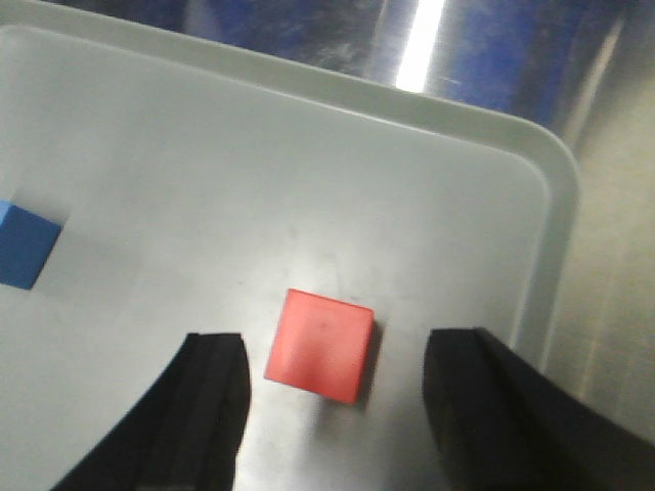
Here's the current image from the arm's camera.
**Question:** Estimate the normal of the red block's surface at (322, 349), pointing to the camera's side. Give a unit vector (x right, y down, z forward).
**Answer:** x=-0.06, y=-0.25, z=-0.97

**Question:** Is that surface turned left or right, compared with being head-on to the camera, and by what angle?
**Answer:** left by 4°

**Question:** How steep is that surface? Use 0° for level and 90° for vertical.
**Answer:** 7°

